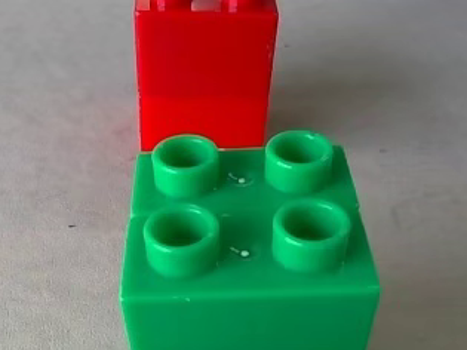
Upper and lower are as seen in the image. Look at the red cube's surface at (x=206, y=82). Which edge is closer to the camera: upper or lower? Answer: Upper.
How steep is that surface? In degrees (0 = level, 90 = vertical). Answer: 87 degrees.
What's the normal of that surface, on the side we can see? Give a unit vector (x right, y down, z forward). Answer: (0.01, 0.53, -0.85)
